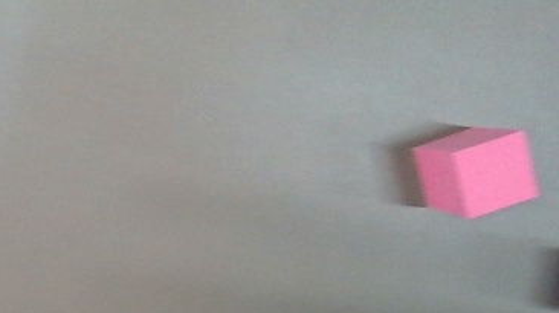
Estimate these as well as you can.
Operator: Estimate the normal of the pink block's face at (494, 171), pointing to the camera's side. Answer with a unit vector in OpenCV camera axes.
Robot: (0.30, 0.06, -0.95)
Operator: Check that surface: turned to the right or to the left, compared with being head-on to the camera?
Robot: To the right.
